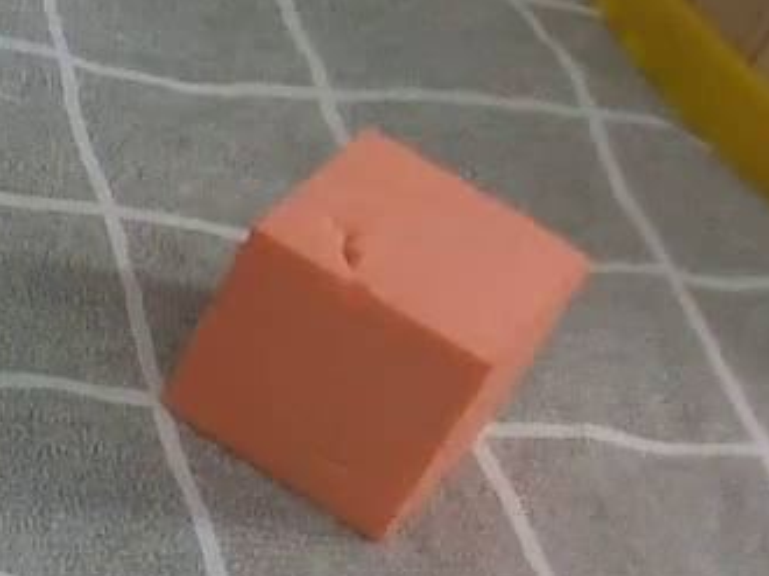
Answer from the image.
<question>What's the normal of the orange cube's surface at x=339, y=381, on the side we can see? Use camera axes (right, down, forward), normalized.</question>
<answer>x=-0.36, y=0.37, z=-0.86</answer>
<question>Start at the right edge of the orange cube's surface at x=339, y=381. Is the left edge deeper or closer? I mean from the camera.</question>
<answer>deeper</answer>
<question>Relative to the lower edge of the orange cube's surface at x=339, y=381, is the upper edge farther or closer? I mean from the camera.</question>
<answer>closer</answer>
